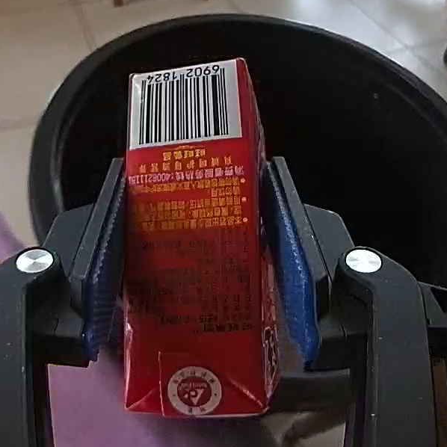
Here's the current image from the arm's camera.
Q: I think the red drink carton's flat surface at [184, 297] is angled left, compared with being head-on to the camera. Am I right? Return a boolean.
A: True
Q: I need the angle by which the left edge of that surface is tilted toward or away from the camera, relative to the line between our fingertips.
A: 13° away from the camera.
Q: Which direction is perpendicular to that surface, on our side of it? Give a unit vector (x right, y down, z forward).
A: x=-0.15, y=-0.12, z=-0.98
